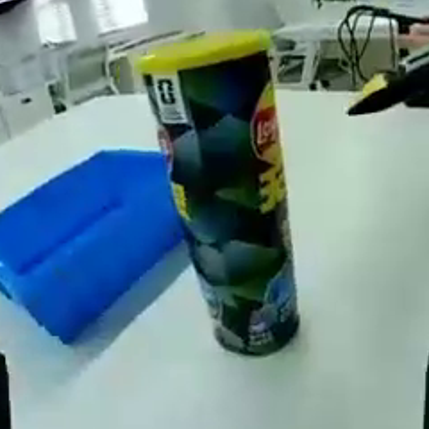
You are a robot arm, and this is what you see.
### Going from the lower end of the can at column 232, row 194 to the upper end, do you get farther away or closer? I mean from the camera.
closer

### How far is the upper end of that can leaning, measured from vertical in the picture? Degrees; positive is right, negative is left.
-10

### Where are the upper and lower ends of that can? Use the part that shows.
column 202, row 33 and column 260, row 356

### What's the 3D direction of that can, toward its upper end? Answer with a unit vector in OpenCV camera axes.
(-0.18, -0.83, -0.52)

